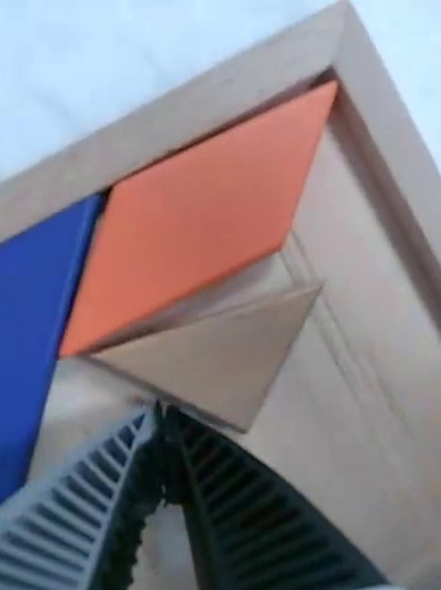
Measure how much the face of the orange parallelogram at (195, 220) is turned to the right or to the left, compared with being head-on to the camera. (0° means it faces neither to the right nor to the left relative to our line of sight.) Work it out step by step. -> Normal (right, down, forward): x=0.10, y=-0.04, z=-0.99
Result: Right by 4 degrees.
